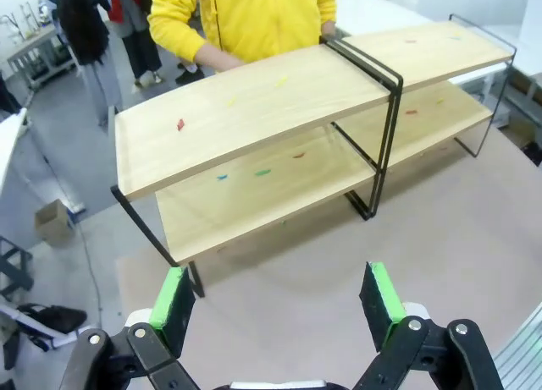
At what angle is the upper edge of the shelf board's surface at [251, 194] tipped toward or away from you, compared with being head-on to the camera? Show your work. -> Normal (right, down, forward): (-0.11, -0.61, -0.79)
Result: Away by 38°
